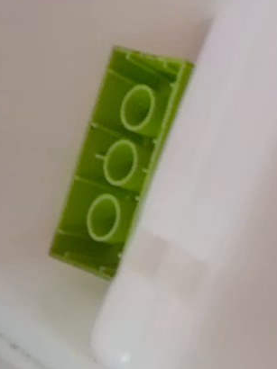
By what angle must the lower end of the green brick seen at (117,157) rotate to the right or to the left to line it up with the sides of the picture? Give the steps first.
Ends: lower (79,270); upper (156,46)
Result: Turn it to the right by 19°.

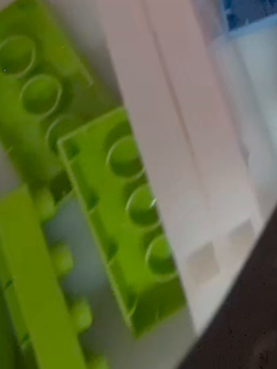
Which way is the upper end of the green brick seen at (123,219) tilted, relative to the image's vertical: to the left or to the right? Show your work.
Ends: upper (89,122); lower (159,325)
Result: To the left.

